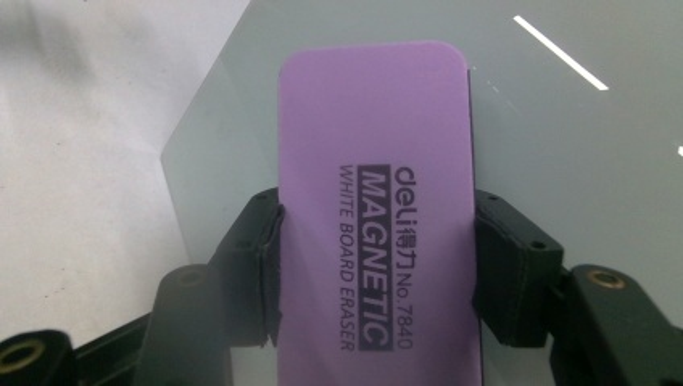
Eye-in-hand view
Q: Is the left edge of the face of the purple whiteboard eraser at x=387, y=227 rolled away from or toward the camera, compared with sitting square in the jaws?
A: Away.
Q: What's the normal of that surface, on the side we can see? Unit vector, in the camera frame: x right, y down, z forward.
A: x=-0.15, y=-0.06, z=-0.99
